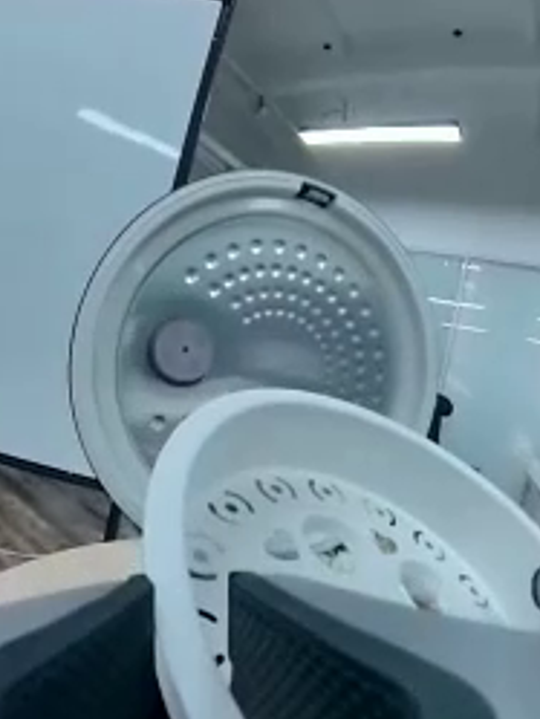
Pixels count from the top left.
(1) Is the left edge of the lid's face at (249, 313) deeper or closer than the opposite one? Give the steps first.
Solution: Normal (right, down, forward): [0.43, 0.04, -0.90]
Result: Closer.
